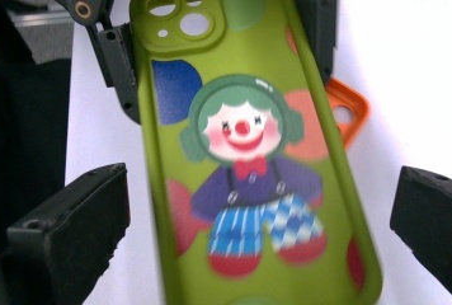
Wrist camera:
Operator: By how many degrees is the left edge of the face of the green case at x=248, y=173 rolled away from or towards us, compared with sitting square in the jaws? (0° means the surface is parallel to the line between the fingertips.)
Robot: 4 degrees towards.
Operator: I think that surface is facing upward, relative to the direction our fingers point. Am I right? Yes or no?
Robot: Yes.
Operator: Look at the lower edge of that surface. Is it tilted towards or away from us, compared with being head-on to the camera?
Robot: Towards.
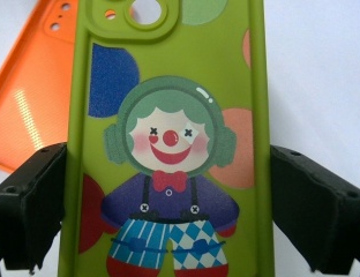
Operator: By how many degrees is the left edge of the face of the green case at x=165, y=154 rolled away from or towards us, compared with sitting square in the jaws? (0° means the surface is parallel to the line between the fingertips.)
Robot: 1 degree away.
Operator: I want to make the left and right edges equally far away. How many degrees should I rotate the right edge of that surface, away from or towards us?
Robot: Turn it 5 degrees towards us.
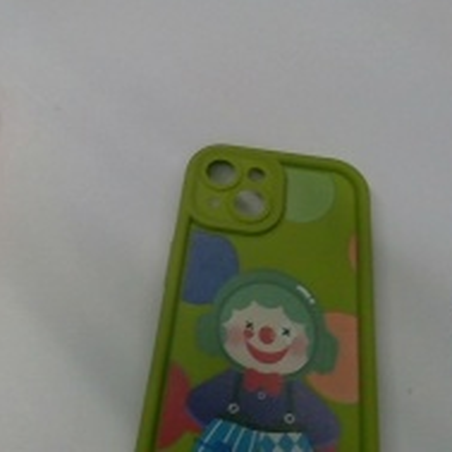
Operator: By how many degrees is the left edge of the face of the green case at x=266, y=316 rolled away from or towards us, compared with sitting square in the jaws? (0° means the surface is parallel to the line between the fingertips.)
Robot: 3 degrees away.
